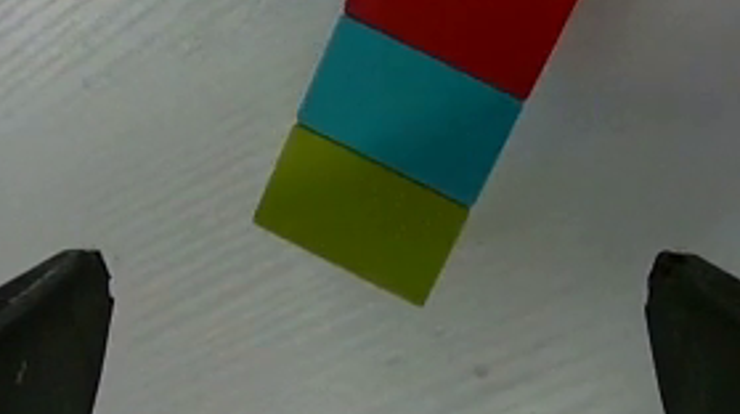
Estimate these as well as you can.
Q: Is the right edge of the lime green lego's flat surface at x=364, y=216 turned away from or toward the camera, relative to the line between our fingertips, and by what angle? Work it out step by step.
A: Normal (right, down, forward): [-0.21, 0.32, -0.92]
Line between the fingertips: [1.00, -0.01, -0.02]
Result: Toward by 11°.
